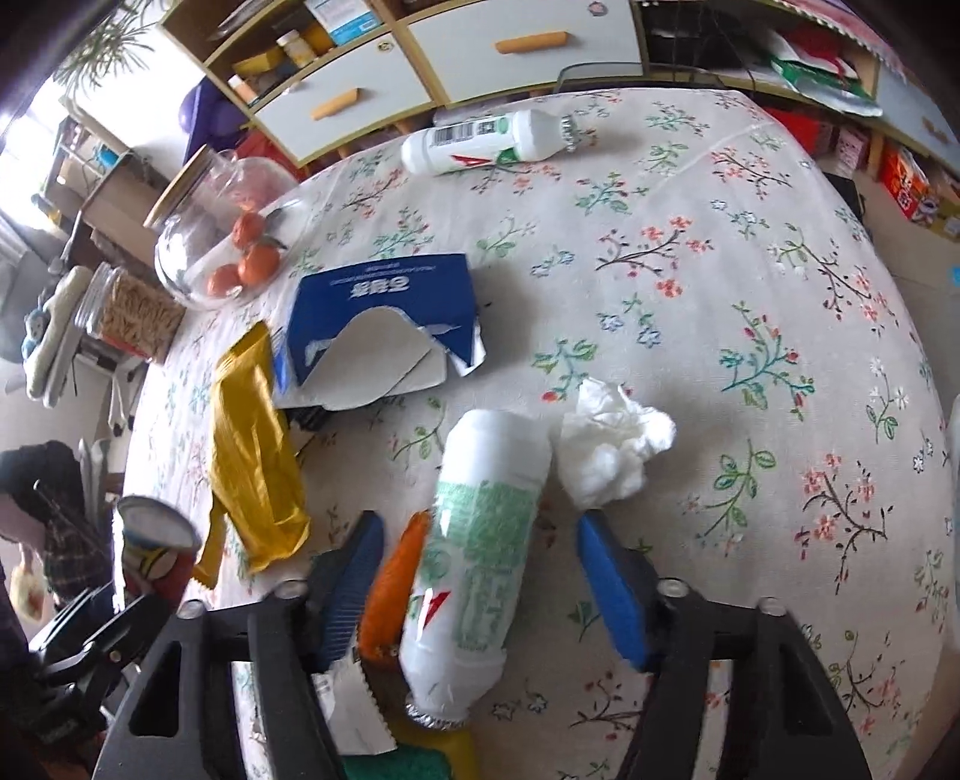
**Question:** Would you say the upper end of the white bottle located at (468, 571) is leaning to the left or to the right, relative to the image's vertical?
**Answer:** Right.

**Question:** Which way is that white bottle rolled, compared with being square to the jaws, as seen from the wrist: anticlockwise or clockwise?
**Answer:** Clockwise.

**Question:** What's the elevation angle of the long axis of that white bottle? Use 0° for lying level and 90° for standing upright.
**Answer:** 0 degrees.

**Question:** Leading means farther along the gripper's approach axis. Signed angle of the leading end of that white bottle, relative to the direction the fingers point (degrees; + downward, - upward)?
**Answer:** -62

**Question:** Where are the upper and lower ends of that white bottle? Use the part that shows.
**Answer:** (497, 410) and (438, 729)

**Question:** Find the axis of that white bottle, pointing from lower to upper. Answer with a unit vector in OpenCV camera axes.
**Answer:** [0.18, -0.93, 0.31]

